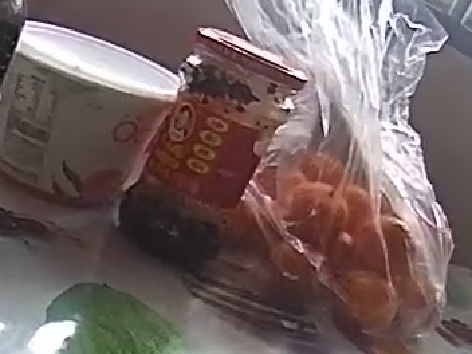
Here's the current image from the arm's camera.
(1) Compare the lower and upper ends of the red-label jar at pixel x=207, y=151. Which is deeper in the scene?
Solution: Lower
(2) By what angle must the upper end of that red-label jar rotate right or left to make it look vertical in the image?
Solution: Turn it left by 26°
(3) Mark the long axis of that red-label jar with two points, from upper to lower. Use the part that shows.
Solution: x=258, y=46 and x=155, y=257
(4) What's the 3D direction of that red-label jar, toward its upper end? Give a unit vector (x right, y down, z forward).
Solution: (0.44, -0.86, -0.27)
